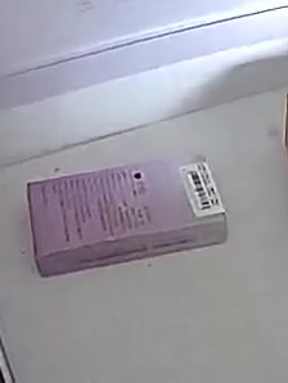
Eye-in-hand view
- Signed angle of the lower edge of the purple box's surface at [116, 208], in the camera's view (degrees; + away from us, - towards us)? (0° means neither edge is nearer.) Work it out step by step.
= Normal (right, down, forward): [-0.09, -0.72, -0.69]
Result: -45
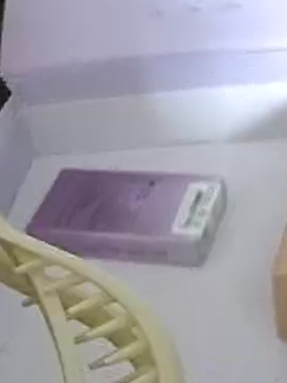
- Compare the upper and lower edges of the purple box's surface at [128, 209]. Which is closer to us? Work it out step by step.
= Normal (right, down, forward): [-0.20, -0.77, -0.61]
Result: the lower edge
